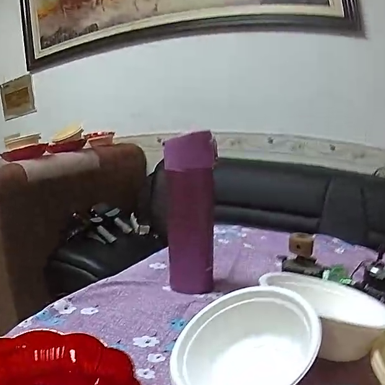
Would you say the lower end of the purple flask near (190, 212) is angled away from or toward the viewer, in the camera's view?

Away

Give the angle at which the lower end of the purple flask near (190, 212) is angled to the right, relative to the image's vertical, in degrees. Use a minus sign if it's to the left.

1

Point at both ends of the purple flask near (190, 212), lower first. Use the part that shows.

(190, 294) and (187, 130)

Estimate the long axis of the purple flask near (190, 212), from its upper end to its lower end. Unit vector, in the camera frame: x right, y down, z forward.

[0.00, 0.99, 0.15]

